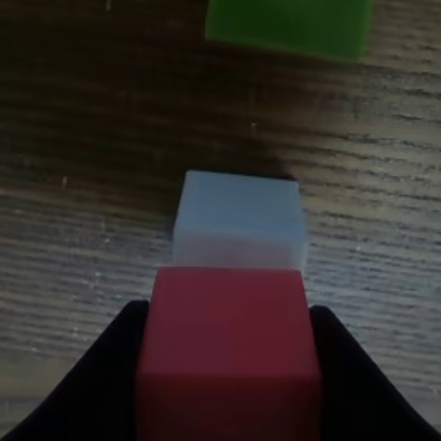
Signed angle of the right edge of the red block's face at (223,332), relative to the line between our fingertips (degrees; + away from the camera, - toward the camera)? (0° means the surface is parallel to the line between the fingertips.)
4
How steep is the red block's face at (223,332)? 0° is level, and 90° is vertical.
84°.
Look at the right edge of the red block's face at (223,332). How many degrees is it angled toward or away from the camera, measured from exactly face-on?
4° away.
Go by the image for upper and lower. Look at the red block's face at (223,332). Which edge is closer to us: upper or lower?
Lower.
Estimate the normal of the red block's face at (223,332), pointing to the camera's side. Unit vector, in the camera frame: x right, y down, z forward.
(0.05, -0.82, -0.58)
